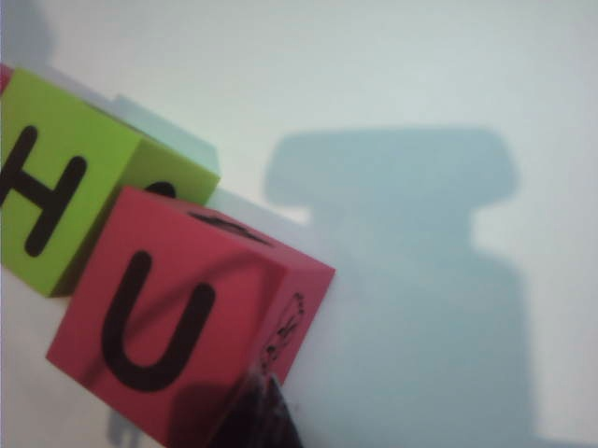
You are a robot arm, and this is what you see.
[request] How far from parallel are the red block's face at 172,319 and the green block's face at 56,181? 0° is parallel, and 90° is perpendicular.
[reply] 1°
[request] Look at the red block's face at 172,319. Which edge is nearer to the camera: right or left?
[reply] The right edge
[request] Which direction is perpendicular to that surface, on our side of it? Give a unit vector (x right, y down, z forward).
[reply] (-0.27, -0.14, -0.95)
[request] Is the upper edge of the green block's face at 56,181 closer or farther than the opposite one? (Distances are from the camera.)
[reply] Farther
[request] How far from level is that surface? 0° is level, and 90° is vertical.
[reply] 2°
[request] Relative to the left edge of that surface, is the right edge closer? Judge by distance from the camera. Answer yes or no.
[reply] Yes
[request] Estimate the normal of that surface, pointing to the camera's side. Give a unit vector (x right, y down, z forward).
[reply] (-0.26, -0.16, -0.95)
